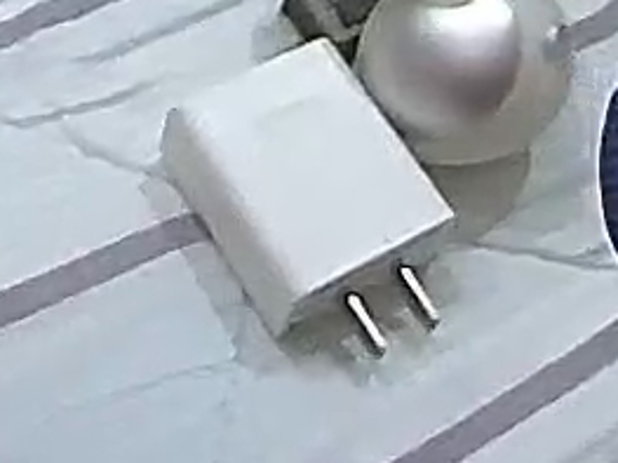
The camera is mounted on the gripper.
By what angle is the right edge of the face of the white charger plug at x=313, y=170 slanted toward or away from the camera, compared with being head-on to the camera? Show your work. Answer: Normal (right, down, forward): [0.15, -0.41, -0.90]
Result: Away by 10°.
